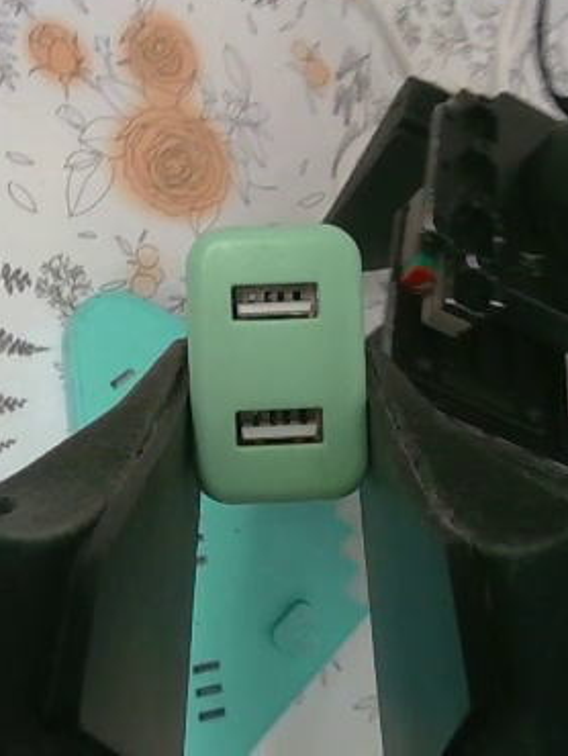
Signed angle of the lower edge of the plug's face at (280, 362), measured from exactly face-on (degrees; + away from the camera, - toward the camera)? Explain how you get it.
Normal (right, down, forward): (-0.03, 0.10, -0.99)
Result: 4
